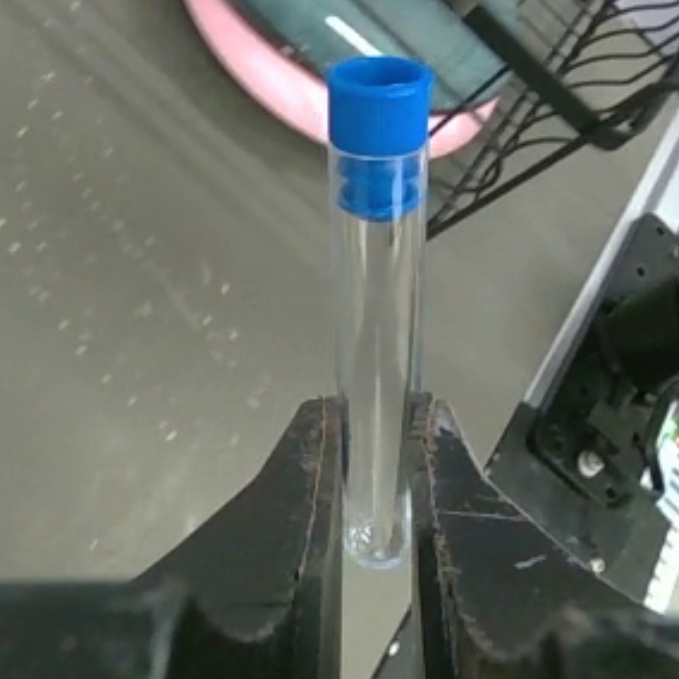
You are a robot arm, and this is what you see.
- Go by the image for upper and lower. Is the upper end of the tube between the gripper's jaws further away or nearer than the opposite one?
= nearer
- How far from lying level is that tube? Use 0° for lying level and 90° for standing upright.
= 50°
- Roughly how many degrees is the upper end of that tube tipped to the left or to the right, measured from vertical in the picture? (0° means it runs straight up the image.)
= to the right by 1°
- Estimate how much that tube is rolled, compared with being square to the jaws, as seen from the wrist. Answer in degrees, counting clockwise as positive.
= 2
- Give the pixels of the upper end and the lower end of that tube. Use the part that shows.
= column 384, row 58 and column 374, row 567
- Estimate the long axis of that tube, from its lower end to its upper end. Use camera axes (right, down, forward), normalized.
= [-0.01, -0.77, -0.64]
